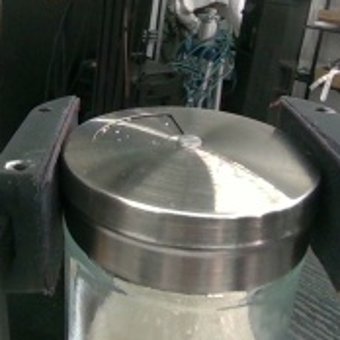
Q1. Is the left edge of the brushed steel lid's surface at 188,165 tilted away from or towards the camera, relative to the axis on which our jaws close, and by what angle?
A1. 3° towards the camera.

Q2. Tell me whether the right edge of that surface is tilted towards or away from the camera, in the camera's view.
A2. Away from the camera.

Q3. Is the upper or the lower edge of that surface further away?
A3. The upper edge.

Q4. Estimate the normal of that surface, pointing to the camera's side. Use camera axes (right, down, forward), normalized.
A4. (0.08, -0.87, -0.49)

